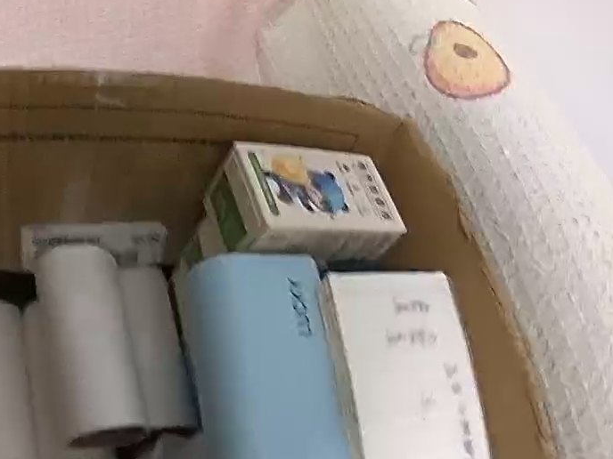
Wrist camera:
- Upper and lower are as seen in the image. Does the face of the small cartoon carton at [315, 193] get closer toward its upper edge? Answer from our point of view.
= No.
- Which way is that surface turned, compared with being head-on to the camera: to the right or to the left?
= Right.
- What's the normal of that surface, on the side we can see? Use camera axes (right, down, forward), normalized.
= [0.47, -0.55, -0.69]
